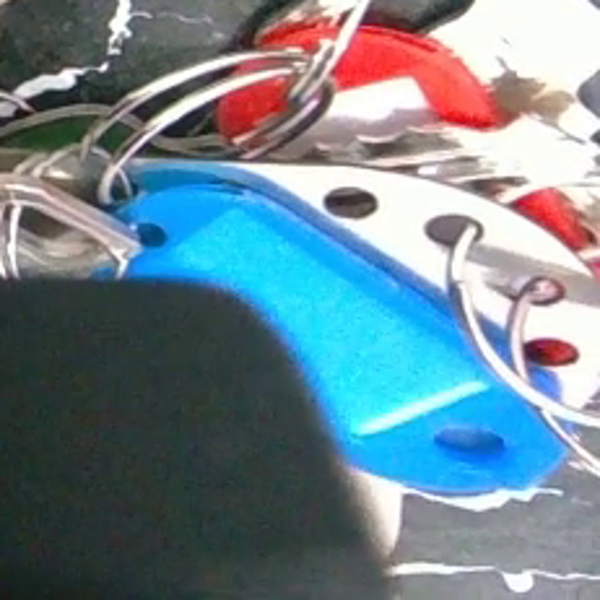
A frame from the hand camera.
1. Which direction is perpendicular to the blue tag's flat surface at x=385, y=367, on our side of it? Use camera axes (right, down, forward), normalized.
(0.17, 0.67, -0.73)
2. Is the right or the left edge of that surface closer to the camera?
Left.
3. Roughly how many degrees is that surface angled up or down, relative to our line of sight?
45° down.
